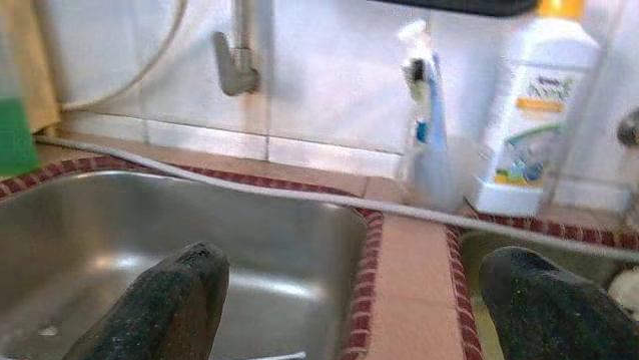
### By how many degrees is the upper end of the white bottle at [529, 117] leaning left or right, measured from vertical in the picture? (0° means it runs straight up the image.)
Right by 17 degrees

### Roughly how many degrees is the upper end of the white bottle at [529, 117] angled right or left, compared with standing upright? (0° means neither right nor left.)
Left by 1 degree

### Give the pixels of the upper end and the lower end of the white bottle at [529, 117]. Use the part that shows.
[565, 0] and [500, 216]

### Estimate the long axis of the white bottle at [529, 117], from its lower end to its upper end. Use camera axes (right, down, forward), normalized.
(0.09, -0.95, -0.29)

